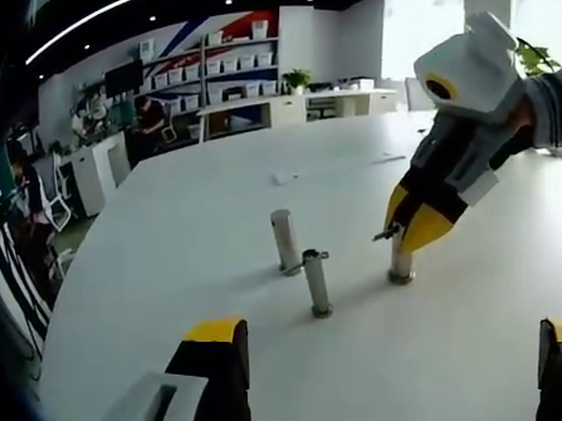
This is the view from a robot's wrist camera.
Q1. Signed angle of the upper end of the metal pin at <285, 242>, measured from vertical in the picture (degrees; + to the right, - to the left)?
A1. -13

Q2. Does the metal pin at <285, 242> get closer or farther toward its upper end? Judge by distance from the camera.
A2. Closer

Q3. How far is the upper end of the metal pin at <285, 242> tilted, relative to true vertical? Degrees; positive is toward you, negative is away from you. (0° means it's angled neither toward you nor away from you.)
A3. -1

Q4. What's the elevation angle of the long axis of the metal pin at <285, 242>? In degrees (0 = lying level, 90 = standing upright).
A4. 89°

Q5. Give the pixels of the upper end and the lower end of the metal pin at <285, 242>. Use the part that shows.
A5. <278, 209> and <293, 274>

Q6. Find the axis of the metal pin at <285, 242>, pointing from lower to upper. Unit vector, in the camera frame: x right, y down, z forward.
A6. x=-0.18, y=-0.88, z=-0.44

